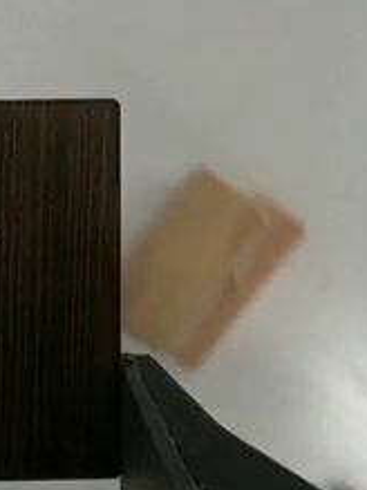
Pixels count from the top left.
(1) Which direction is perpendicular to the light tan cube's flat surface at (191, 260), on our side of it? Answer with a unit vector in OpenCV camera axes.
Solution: x=-0.06, y=-0.19, z=-0.98
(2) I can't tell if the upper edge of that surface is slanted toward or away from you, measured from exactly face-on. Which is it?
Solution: Away
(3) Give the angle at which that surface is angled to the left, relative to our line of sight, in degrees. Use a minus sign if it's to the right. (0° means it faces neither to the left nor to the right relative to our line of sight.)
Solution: 3
